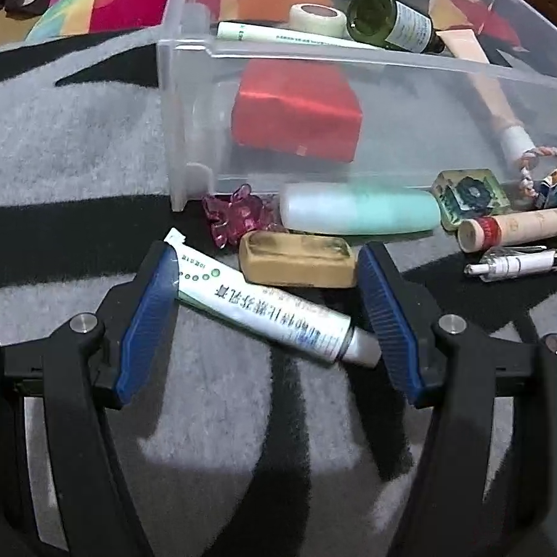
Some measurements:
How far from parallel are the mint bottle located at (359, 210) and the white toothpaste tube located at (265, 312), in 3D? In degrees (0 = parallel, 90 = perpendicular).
28°
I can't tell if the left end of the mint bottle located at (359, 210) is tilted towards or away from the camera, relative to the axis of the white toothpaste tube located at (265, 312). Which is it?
Towards
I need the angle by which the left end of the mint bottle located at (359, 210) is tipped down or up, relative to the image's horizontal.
Up by 2°
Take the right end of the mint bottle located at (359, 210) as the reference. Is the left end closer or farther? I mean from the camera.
Closer
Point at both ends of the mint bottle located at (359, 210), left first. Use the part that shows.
(279, 206) and (440, 212)
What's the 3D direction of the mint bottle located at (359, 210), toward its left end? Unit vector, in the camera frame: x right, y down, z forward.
(-0.97, -0.01, -0.24)
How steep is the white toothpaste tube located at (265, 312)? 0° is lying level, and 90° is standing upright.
0°
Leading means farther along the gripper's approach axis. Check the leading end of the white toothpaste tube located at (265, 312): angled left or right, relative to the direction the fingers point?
Left
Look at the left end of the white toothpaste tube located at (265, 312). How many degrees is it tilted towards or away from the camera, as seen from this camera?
Away by 2°
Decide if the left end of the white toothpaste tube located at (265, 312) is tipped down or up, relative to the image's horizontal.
Up
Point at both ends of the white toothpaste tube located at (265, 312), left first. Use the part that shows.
(154, 259) and (380, 356)
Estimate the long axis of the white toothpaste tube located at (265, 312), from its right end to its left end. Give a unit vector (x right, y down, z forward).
(-0.92, -0.40, 0.04)
